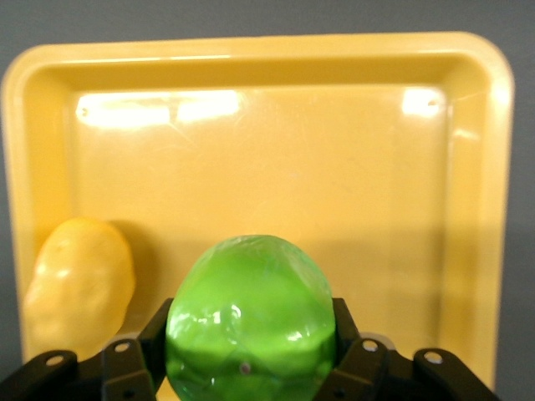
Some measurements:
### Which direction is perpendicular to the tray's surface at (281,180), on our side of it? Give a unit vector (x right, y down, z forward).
(-0.06, 0.09, -0.99)

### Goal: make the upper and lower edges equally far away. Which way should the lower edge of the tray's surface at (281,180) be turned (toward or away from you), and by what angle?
turn it toward me by 1°

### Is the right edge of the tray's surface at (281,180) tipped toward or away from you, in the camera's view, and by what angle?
toward by 1°

